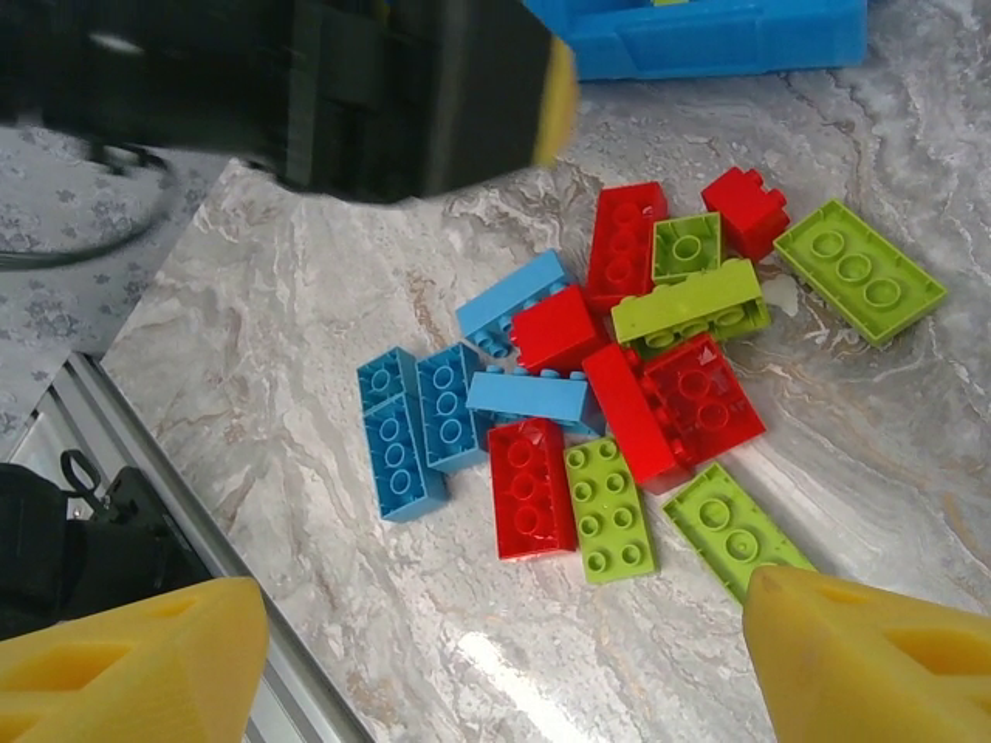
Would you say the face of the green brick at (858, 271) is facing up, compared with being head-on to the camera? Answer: Yes.
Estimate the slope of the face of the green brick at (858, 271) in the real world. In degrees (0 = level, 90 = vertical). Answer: 1°.
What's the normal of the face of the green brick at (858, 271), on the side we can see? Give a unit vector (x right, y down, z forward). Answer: x=-0.48, y=-0.35, z=-0.80
